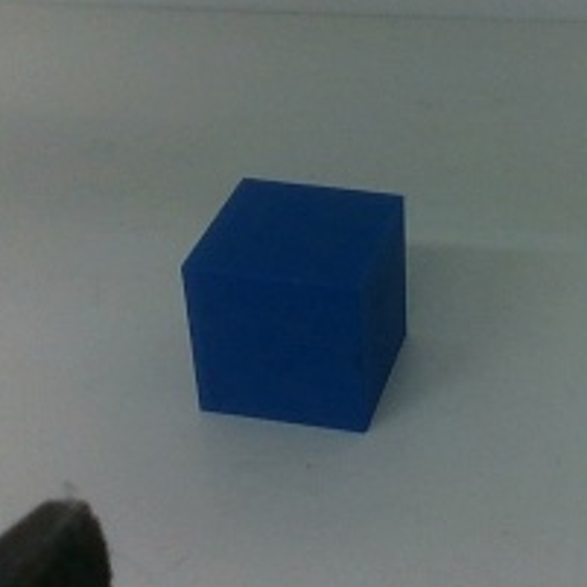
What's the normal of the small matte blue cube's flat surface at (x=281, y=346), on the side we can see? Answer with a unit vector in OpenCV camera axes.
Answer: (-0.29, 0.65, -0.70)
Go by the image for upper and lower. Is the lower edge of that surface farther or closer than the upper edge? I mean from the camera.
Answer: Farther.
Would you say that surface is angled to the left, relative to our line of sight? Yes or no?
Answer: Yes.
